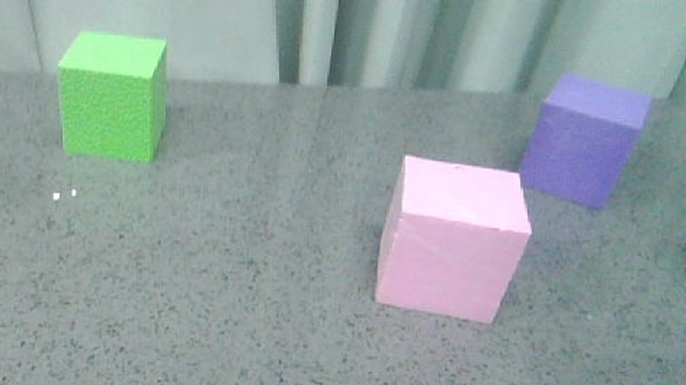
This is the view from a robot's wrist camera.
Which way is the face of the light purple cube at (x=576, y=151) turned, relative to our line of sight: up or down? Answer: Down.
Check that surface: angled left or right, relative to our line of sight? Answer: Left.
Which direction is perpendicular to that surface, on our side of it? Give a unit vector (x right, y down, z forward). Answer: (-0.43, 0.41, -0.81)
